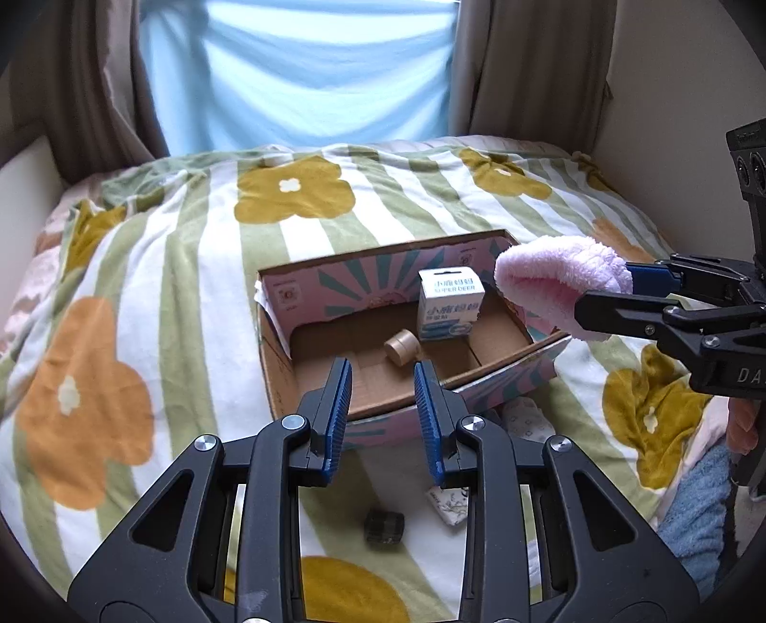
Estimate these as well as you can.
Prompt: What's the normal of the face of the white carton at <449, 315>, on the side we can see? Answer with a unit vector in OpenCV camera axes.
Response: (0.11, 0.77, -0.63)

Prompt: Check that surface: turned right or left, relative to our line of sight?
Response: right

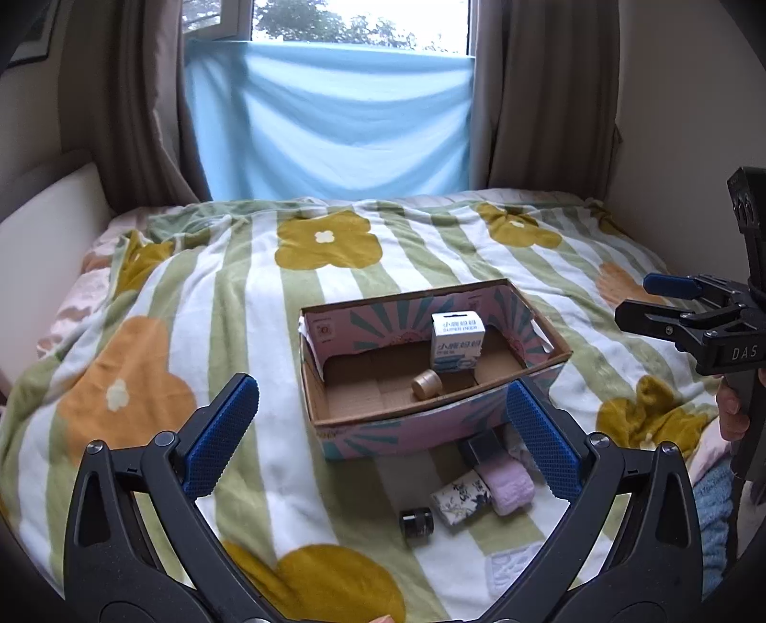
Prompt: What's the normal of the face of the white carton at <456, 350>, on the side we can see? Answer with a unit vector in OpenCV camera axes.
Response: (0.03, 0.67, -0.75)

